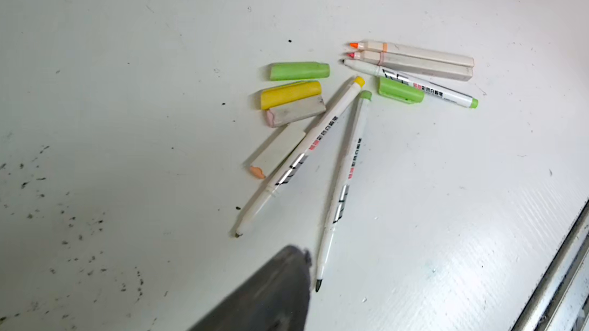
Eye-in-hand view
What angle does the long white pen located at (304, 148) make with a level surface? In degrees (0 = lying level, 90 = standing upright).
1 degree
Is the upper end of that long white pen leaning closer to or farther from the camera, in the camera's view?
Farther
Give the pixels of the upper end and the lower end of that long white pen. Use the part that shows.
(362, 78) and (231, 233)
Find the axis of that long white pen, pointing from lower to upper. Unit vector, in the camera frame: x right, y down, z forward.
(0.61, -0.76, 0.20)
